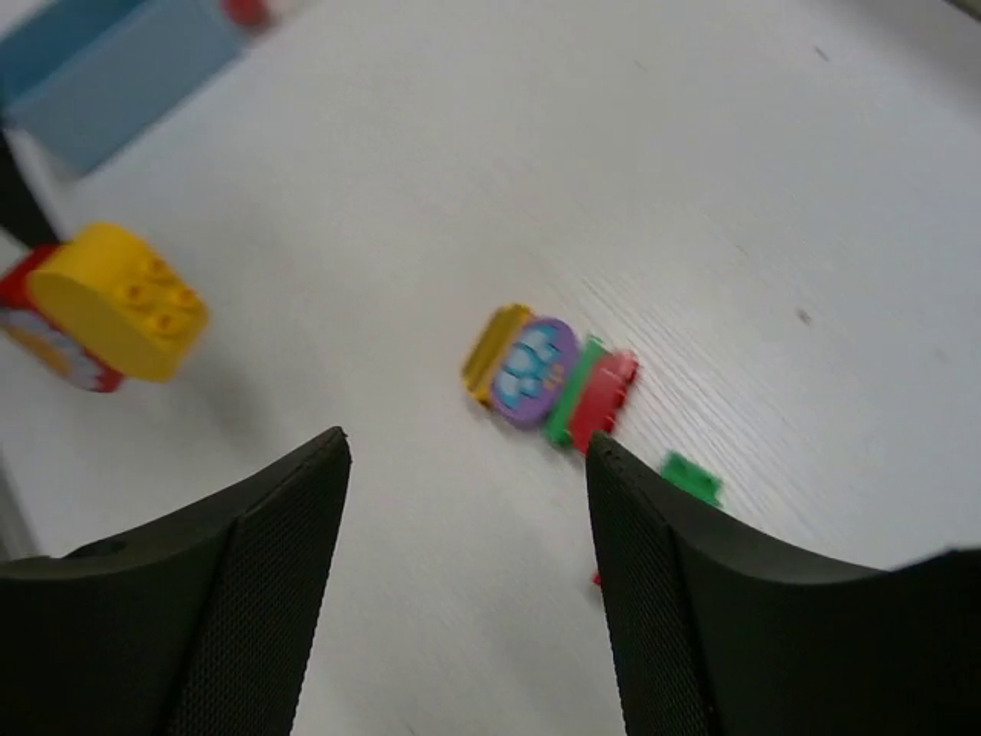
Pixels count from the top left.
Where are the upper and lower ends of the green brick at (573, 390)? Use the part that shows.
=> (598, 338) and (548, 441)
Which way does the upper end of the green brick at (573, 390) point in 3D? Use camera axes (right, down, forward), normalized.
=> [0.45, -0.88, 0.15]
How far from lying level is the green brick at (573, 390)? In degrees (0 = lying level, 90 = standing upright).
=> 0°
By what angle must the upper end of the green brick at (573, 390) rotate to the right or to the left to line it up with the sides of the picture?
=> Turn it 26° left
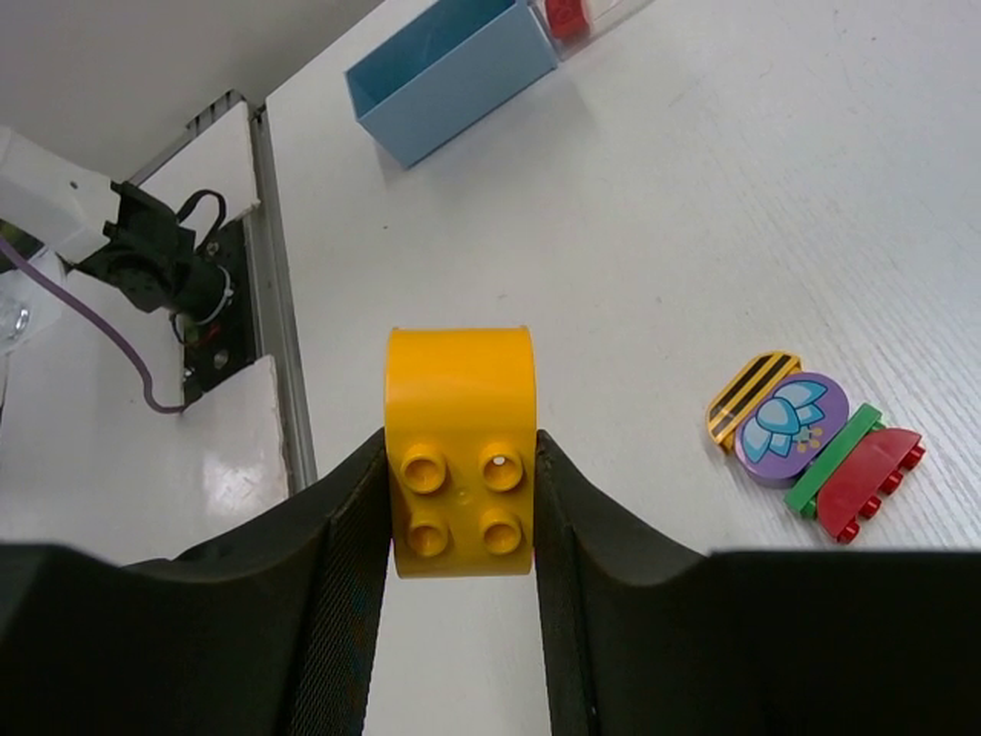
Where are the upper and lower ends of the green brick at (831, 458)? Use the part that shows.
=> (873, 408) and (790, 507)
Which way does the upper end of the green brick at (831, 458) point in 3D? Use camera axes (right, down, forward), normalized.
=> [0.62, -0.78, -0.05]
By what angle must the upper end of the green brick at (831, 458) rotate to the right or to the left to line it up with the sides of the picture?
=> Turn it 40° left
